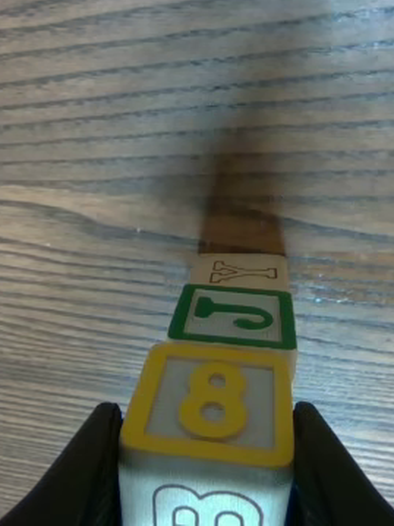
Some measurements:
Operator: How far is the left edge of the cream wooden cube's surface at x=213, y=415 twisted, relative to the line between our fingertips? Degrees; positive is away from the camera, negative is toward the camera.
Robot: -1
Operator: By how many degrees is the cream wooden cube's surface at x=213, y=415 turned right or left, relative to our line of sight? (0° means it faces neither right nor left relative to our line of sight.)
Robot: 4° right
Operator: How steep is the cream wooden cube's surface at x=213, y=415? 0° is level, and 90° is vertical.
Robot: 77°
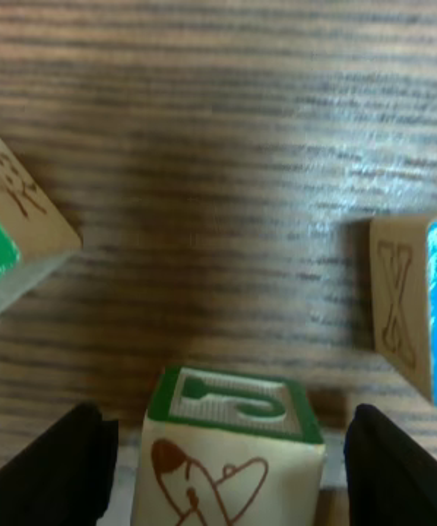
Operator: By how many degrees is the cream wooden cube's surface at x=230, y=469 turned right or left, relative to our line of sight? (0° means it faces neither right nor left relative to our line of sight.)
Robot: 0°
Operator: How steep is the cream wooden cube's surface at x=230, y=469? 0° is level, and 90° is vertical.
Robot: 6°
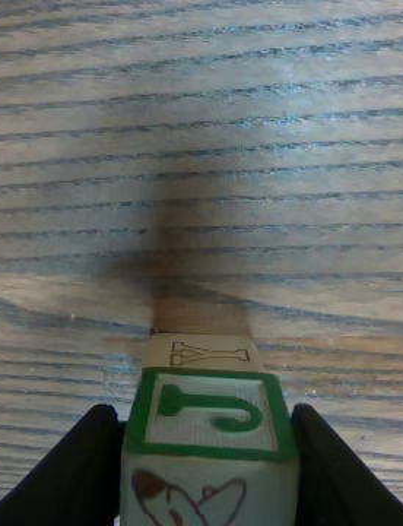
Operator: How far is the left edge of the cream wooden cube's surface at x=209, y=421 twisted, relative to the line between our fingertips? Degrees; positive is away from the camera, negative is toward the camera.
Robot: -2
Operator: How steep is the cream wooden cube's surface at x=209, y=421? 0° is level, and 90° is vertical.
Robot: 83°
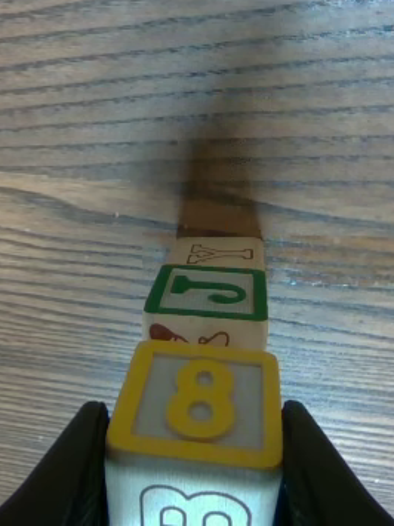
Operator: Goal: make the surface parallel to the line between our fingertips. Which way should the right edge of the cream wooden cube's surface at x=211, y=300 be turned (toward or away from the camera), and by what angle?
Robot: Turn it 1° toward the camera
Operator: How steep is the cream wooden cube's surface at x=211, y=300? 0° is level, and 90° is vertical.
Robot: 85°
